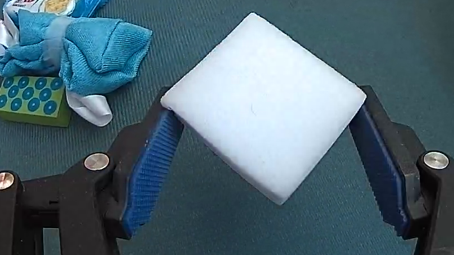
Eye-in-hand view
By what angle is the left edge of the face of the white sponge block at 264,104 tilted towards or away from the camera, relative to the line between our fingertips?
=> 2 degrees towards
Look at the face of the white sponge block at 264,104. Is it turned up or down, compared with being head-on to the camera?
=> up
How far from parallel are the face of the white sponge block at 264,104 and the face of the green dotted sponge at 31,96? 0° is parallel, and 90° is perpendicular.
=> 8 degrees
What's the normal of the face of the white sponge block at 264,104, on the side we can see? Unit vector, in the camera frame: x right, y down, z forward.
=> (-0.06, -0.29, -0.95)
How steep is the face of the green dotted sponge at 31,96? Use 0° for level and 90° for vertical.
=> 2 degrees
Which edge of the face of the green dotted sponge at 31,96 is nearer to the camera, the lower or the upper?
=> lower
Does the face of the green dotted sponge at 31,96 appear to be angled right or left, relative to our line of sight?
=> left
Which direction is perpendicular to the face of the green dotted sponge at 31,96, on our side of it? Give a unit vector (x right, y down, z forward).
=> (-0.16, -0.38, -0.91)
